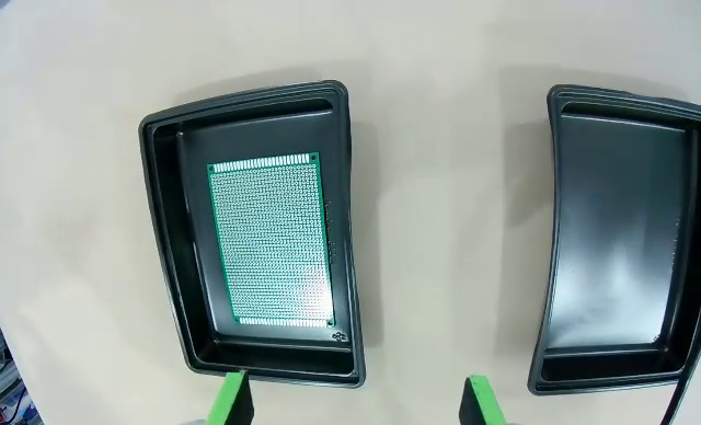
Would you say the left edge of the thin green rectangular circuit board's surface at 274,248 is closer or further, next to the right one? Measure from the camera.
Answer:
Further
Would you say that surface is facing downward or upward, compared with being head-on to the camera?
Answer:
Down
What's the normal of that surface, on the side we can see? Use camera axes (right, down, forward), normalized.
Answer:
[-0.18, 0.21, -0.96]
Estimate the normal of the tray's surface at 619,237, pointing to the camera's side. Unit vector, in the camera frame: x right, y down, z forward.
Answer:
[-0.18, 0.20, -0.96]
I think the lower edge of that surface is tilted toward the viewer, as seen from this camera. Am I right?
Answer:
No
